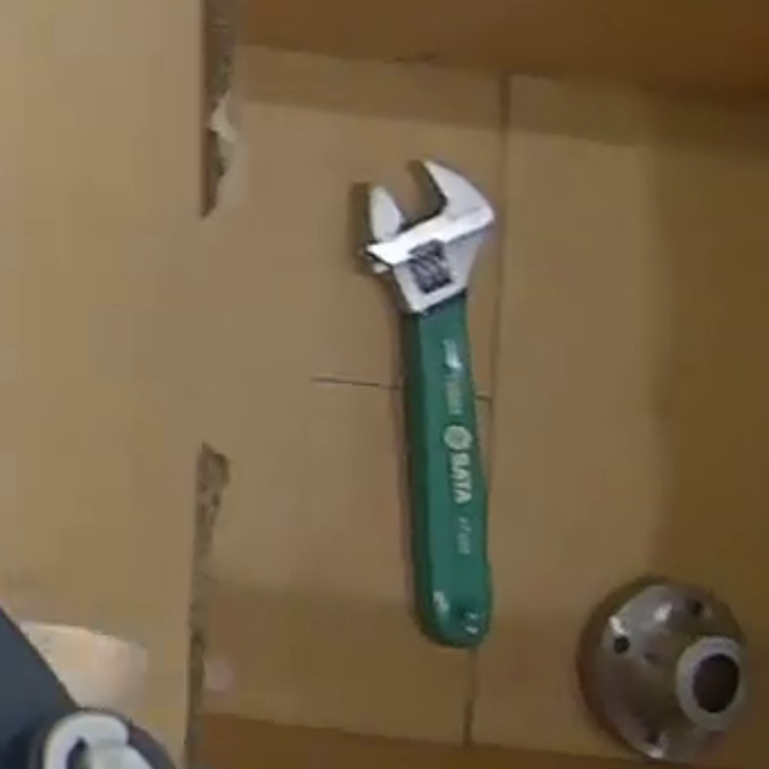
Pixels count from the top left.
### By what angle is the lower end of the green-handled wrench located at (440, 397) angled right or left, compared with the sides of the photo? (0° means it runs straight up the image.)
right by 4°

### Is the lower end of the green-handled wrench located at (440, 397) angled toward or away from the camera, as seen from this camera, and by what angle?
toward by 3°

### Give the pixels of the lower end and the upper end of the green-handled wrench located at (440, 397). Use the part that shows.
(453, 648) and (420, 160)

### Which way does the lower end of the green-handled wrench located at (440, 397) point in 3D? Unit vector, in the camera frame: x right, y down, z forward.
[0.01, 1.00, -0.05]

